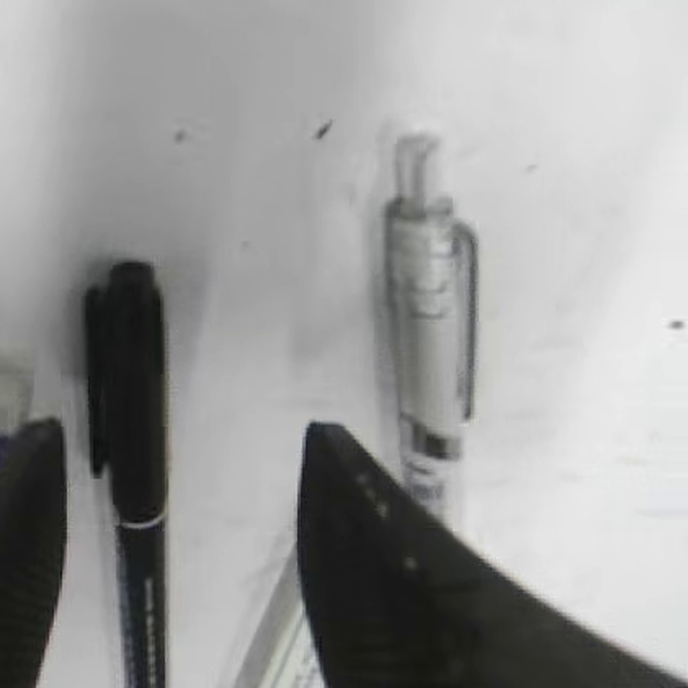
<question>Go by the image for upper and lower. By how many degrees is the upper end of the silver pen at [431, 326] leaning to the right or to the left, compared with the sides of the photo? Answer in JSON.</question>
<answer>{"direction": "left", "degrees": 3}</answer>
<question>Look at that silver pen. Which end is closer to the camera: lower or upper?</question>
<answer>Upper</answer>
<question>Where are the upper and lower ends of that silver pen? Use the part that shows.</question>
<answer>[423, 133] and [441, 527]</answer>
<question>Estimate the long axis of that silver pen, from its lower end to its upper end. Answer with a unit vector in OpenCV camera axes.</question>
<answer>x=-0.07, y=-0.86, z=-0.50</answer>
